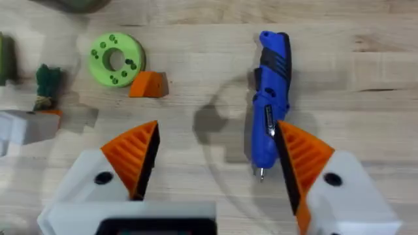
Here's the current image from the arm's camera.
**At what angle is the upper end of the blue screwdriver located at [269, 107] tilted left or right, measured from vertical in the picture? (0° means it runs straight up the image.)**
Right by 9 degrees.

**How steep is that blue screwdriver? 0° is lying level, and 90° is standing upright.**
3 degrees.

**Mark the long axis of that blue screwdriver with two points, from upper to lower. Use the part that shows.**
[281, 32] and [258, 180]

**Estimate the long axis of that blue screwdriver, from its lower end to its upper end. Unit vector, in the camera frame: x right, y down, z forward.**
[0.15, -0.99, -0.04]

